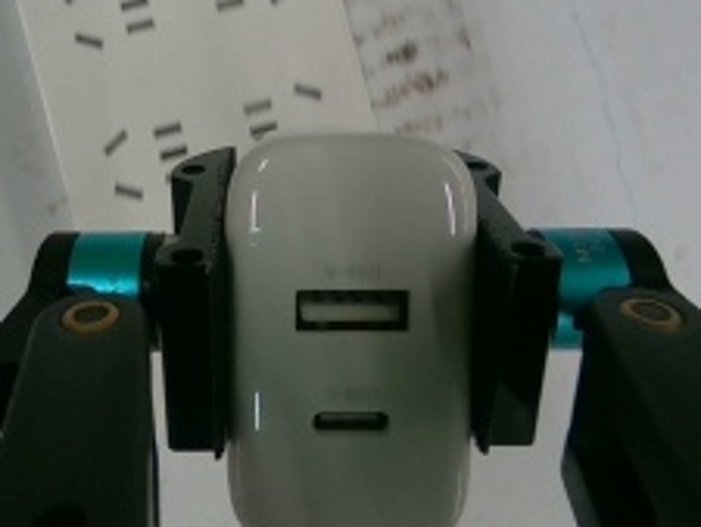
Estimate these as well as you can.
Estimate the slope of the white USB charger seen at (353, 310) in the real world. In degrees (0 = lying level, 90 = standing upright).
4°
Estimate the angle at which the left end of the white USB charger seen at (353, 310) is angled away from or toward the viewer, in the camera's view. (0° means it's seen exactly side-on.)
Toward by 7°
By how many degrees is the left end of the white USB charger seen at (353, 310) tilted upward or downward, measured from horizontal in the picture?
0°
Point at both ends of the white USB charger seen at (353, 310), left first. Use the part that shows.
(297, 310) and (410, 310)
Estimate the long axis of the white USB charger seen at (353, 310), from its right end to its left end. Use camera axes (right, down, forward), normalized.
x=-0.99, y=0.01, z=-0.13
